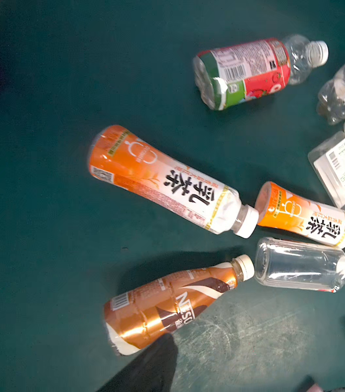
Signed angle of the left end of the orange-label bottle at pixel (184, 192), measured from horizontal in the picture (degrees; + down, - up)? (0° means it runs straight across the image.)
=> -28
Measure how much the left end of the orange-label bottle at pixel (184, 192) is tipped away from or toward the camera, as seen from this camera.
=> away from the camera by 4 deg
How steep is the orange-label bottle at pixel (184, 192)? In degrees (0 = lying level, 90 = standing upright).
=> 0 deg
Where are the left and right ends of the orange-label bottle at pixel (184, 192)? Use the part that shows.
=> (92, 144) and (253, 229)
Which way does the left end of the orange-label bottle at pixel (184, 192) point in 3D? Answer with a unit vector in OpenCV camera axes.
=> [-0.88, -0.47, 0.10]
